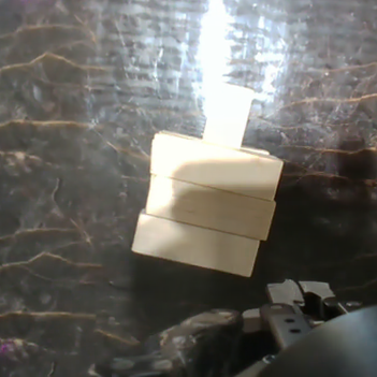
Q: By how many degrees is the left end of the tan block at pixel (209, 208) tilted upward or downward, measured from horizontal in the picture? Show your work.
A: Ends: left (147, 195); right (271, 222)
Result: up by 12°
